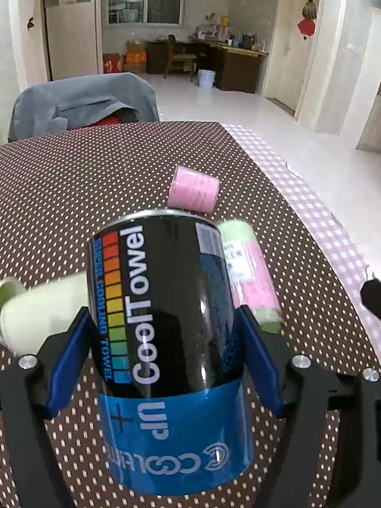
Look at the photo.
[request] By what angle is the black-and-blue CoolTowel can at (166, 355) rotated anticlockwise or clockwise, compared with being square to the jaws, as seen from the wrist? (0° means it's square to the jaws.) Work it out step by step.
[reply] Ends: upper (146, 211); lower (188, 493)
Axis, lower to upper (right, down, forward): x=-0.18, y=-0.93, z=0.32
Fingers: x=-0.12, y=-0.29, z=0.95
Result: Anticlockwise by 10 degrees.
